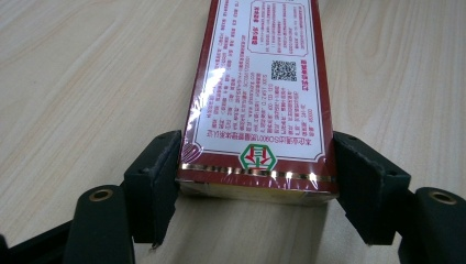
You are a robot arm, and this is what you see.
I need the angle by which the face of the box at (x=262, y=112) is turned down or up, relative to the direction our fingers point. 42° up.
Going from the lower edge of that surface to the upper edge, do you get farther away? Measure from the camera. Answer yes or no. Yes.
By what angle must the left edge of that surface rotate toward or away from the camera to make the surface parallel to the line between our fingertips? Turn it 1° away from the camera.
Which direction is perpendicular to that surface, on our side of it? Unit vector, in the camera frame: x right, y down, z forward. (0.01, -0.41, -0.91)
